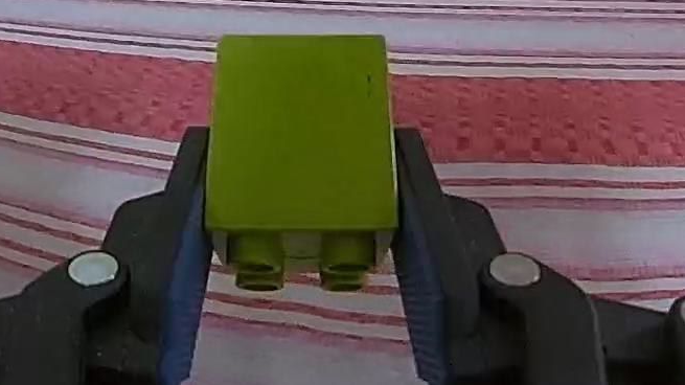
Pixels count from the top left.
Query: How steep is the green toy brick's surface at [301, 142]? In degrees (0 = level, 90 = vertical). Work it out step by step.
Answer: Normal (right, down, forward): [0.05, -0.32, -0.95]
Up: [-0.06, -0.66, -0.75]
Result: 24°
